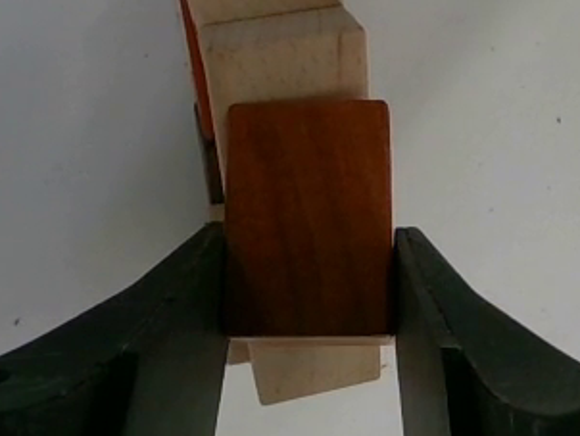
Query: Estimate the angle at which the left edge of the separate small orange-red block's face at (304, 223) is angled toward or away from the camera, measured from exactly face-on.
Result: Away from the camera by 3 degrees
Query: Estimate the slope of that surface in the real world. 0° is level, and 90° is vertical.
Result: 41 degrees
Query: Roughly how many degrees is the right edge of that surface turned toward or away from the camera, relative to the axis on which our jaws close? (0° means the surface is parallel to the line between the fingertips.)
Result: 0 degrees
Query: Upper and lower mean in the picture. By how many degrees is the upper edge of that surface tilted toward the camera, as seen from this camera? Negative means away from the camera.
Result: -6
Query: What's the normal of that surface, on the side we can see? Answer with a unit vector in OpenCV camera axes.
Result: (-0.07, -0.11, -0.99)
